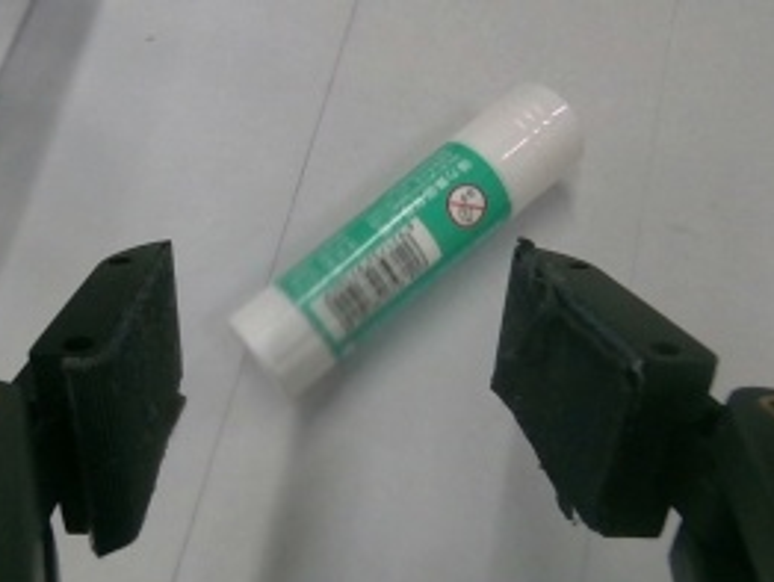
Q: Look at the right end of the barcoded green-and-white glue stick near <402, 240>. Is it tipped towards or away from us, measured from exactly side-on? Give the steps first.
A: Ends: right <565, 102>; left <259, 362>
Axis, left to right (right, down, forward): (0.73, -0.63, 0.26)
Result: Away
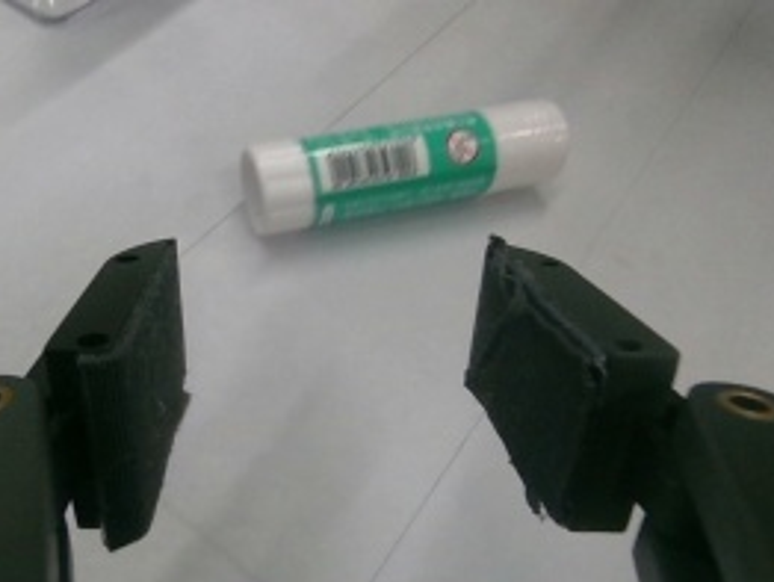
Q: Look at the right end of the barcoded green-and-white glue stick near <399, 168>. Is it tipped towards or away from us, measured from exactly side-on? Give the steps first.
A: Ends: right <569, 138>; left <245, 196>
Axis, left to right (right, down, forward): (0.90, -0.20, 0.38)
Result: Away
